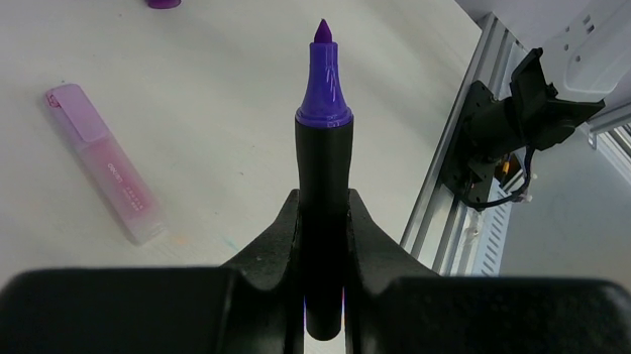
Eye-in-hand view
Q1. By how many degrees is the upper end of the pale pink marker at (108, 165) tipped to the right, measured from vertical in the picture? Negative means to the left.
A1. -34

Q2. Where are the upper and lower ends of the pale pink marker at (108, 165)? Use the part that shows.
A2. (56, 87) and (155, 235)

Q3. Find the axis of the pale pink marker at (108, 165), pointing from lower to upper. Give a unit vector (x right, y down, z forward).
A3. x=-0.54, y=-0.83, z=-0.10

